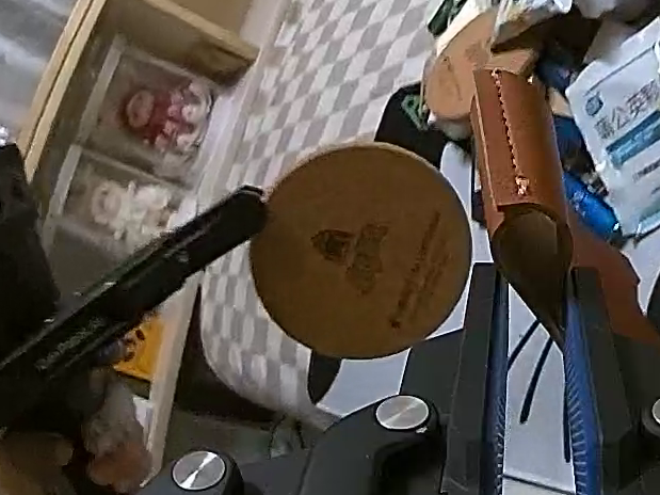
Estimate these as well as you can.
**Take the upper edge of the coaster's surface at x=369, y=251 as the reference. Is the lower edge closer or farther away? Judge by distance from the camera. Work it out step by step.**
Normal (right, down, forward): x=0.11, y=0.29, z=-0.95
Result: farther away

